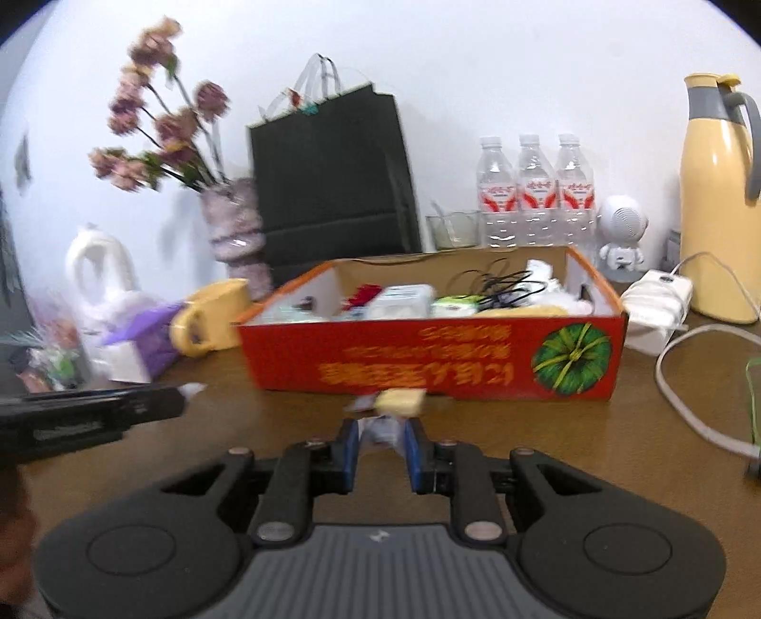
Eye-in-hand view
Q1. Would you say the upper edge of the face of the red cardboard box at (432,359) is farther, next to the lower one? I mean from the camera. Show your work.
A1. Normal (right, down, forward): x=-0.29, y=0.42, z=-0.86
Result: No

